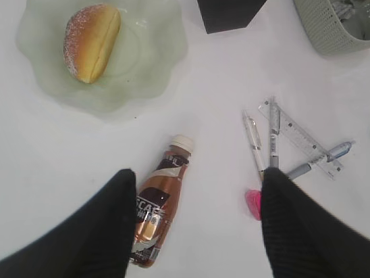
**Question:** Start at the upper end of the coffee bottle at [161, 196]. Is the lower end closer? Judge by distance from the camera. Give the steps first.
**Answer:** Ends: lower [138, 265]; upper [181, 135]
Axis, upper to lower (right, down, forward): x=-0.30, y=0.89, z=-0.34
Result: yes

